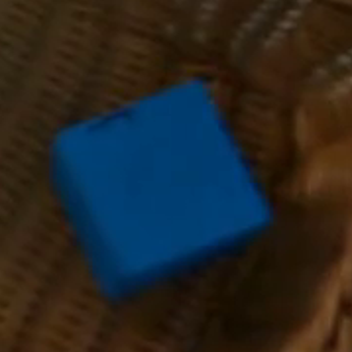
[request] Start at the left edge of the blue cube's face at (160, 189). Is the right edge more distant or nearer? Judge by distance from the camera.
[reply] more distant
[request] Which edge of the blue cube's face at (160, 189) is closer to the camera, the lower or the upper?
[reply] the lower edge
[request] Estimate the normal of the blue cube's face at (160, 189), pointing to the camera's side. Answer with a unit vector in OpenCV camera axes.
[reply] x=0.15, y=-0.24, z=-0.96
